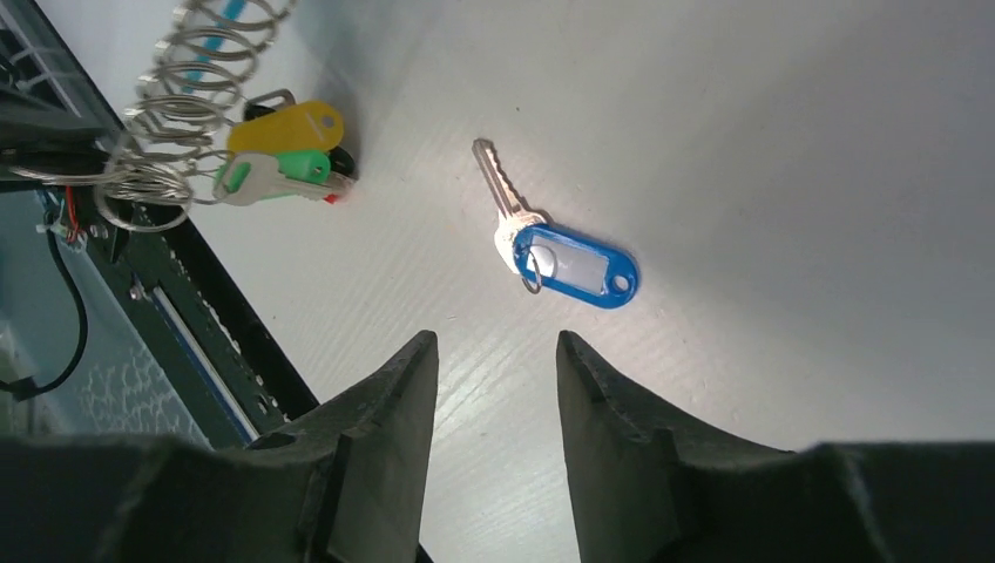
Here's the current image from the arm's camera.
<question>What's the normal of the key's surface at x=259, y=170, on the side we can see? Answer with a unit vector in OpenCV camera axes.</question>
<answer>(0.69, 0.66, -0.31)</answer>
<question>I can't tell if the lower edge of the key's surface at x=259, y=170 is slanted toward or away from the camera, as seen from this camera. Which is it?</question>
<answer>Away.</answer>
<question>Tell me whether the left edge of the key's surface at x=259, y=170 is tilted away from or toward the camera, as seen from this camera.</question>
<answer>Toward.</answer>
